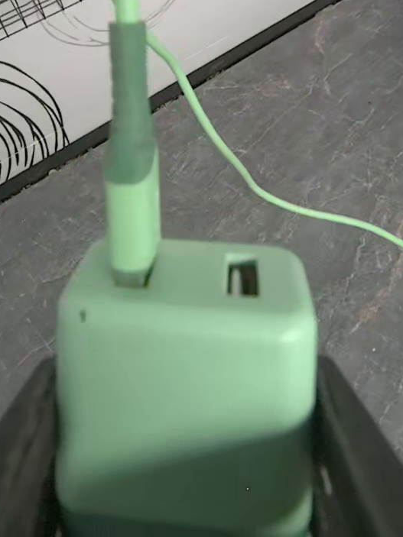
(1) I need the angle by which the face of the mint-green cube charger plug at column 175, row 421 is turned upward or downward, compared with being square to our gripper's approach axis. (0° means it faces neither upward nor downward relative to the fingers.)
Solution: Up by 21°.
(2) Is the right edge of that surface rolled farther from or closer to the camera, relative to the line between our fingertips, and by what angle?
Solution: Closer by 6°.
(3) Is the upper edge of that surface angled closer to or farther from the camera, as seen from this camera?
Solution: Closer.
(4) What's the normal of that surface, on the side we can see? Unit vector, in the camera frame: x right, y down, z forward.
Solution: [-0.07, 0.41, -0.91]
